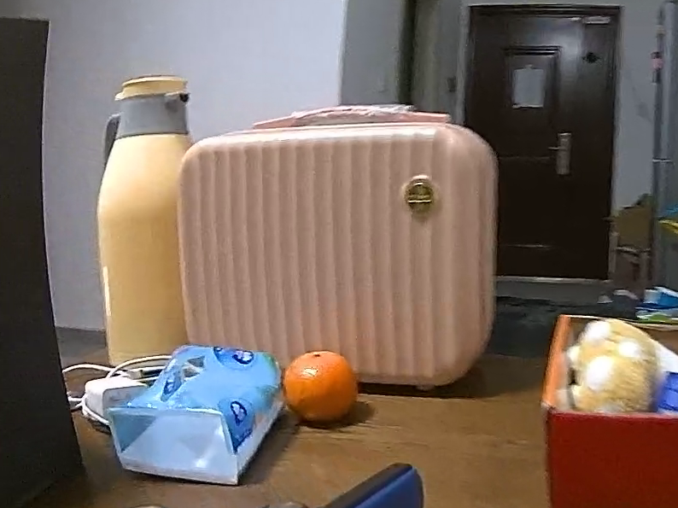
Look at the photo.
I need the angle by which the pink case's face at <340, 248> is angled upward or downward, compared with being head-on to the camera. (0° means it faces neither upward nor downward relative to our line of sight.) downward by 8°
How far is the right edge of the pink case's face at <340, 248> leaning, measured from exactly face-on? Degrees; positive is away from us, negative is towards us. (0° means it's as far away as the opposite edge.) -21
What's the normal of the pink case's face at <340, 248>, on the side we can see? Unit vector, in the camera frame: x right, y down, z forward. [-0.36, 0.15, -0.92]
